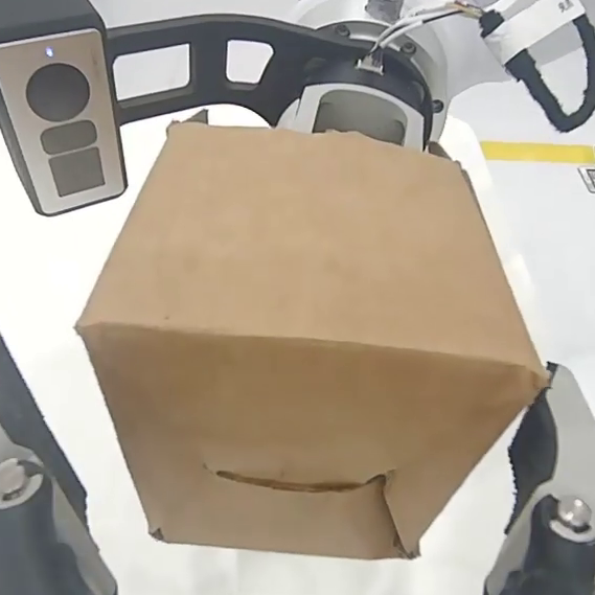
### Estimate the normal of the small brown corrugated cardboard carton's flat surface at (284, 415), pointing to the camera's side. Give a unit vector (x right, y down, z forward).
[-0.02, 0.58, -0.82]

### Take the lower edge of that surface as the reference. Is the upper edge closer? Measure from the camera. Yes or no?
Yes.

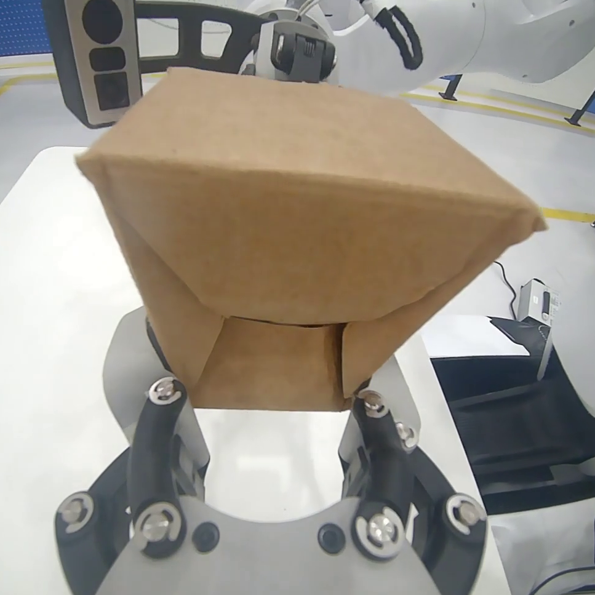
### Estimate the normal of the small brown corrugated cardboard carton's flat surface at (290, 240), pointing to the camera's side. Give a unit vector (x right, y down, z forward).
[0.06, 0.73, -0.68]

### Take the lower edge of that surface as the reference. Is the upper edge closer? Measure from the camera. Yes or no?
Yes.

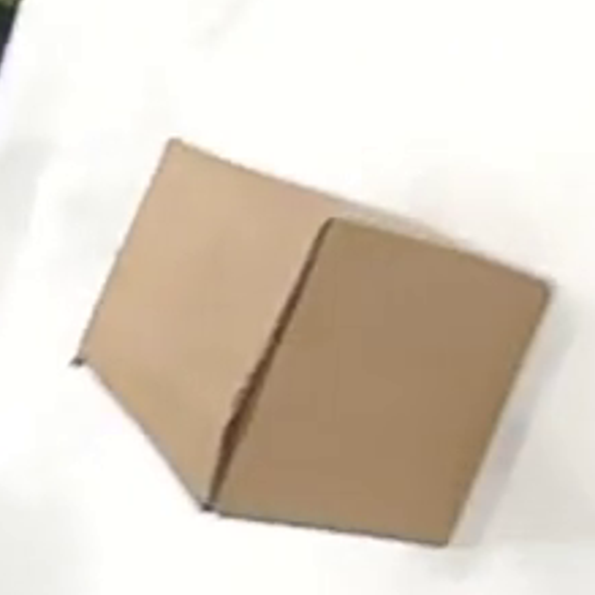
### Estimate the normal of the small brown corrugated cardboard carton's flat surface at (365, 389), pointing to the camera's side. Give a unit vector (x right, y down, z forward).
[0.50, 0.33, -0.80]

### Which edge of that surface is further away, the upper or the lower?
The lower edge.

